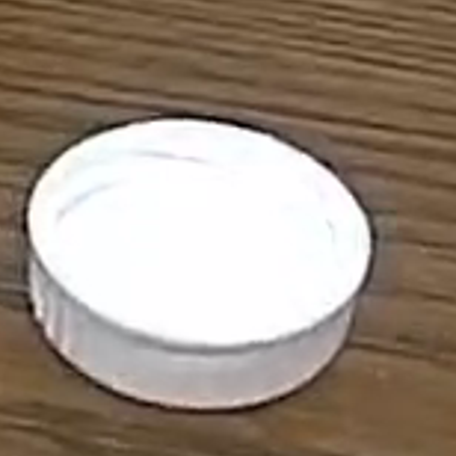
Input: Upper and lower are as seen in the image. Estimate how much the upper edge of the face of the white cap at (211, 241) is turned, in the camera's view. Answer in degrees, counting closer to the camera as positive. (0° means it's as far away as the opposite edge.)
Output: -48
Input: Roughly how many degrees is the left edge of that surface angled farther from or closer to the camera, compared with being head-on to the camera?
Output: 9° closer
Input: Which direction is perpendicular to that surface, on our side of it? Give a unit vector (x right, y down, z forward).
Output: (0.10, -0.74, -0.66)
